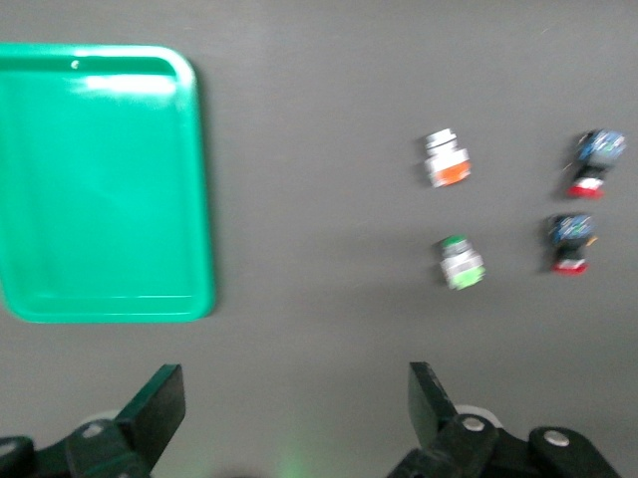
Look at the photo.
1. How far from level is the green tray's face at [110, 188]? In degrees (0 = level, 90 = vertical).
0 degrees
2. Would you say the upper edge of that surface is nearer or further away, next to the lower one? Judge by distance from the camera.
nearer
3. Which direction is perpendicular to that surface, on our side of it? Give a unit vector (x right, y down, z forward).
(0.02, 0.26, -0.97)
